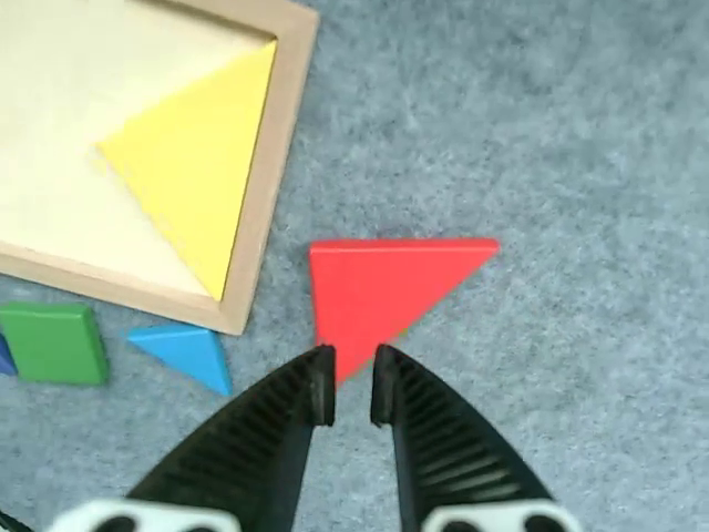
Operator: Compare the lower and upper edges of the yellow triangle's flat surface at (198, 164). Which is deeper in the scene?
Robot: The lower edge
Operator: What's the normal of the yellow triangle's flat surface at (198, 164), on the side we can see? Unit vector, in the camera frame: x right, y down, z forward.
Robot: x=-0.04, y=0.45, z=-0.89
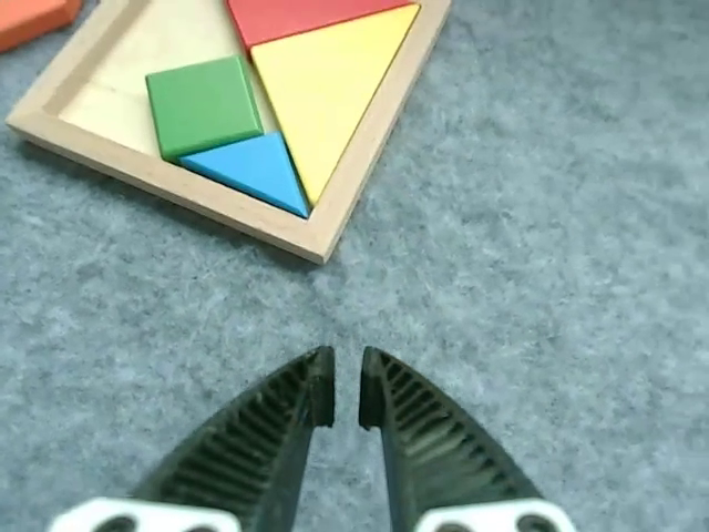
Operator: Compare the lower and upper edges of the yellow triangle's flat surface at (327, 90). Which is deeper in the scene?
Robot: The upper edge
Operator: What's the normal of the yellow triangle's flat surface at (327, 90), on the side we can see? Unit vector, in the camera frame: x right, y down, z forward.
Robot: x=0.03, y=-0.34, z=-0.94
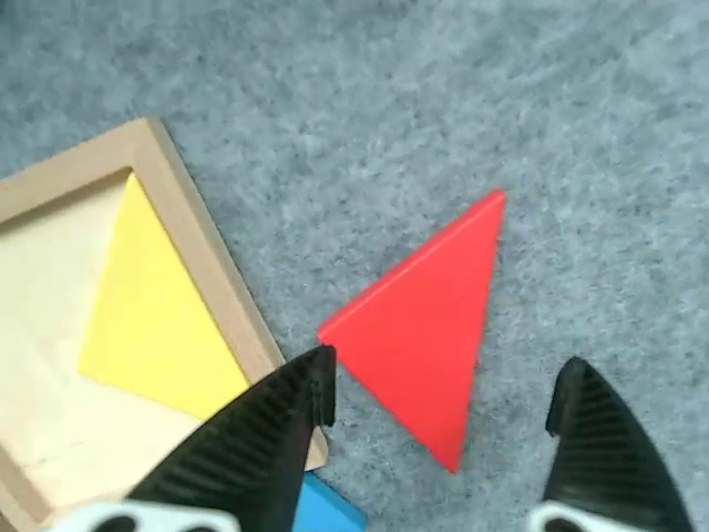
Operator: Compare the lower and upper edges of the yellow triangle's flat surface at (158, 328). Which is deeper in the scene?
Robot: The lower edge
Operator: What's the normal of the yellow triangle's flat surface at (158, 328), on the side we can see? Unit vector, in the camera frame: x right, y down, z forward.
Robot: x=-0.07, y=0.34, z=-0.94
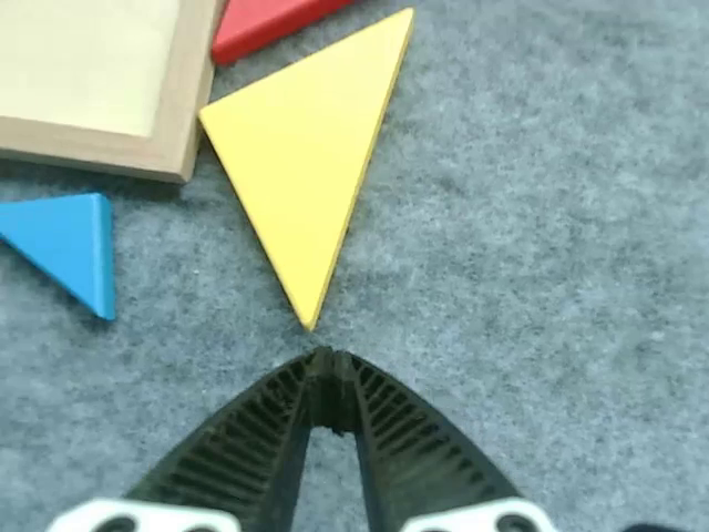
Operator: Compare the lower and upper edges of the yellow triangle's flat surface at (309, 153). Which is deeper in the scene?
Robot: The upper edge
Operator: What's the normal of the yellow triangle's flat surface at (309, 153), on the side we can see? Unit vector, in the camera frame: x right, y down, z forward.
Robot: x=-0.02, y=-0.17, z=-0.99
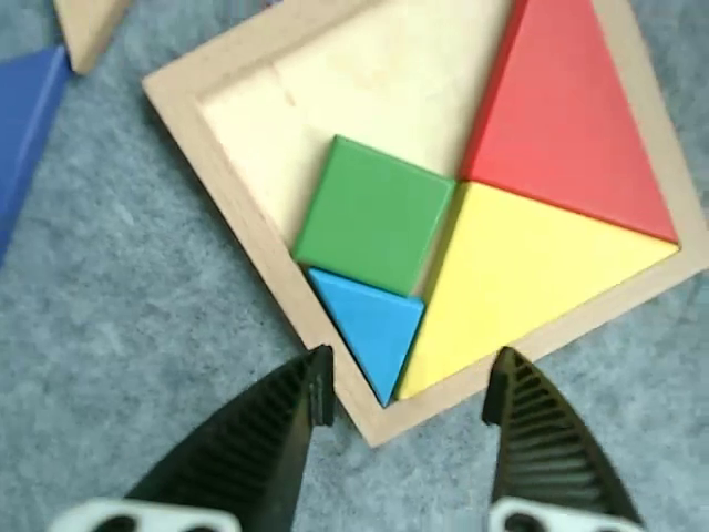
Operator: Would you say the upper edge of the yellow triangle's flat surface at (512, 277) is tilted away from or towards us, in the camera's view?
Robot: Towards us
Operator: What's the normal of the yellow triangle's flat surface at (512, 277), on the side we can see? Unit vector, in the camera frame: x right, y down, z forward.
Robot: x=0.08, y=0.23, z=-0.97
